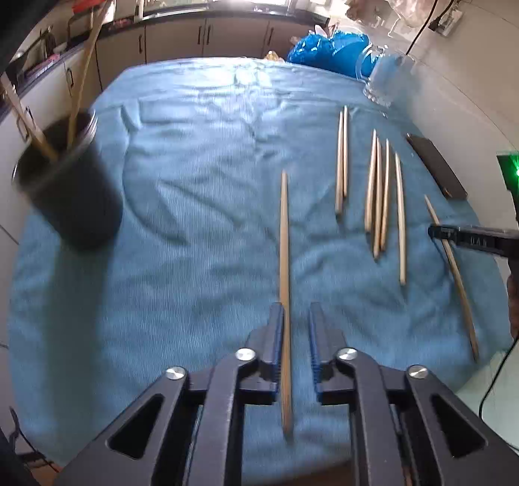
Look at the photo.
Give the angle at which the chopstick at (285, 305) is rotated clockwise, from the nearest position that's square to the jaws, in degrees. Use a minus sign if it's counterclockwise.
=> -2
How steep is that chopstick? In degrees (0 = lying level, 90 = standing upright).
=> 1°
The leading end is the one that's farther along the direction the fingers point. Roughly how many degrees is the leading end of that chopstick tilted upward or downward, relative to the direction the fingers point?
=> up by 47°
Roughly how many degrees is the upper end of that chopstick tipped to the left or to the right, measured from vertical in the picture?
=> left by 1°
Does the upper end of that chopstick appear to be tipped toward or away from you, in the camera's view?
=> away
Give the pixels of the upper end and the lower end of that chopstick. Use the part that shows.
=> (284, 171) and (288, 437)
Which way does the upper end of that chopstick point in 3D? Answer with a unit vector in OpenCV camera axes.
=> [0.05, -0.87, 0.49]
